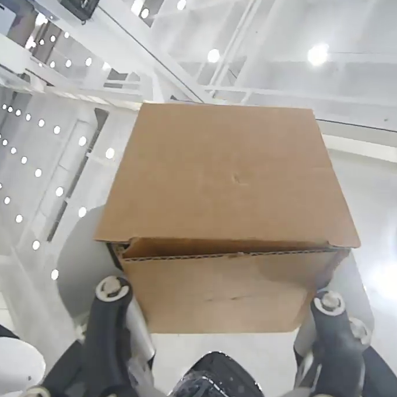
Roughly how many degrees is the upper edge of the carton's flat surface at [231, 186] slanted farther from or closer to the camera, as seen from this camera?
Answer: 44 deg farther from the camera
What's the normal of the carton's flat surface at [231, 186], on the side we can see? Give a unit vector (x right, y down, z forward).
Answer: [-0.04, -0.66, -0.75]
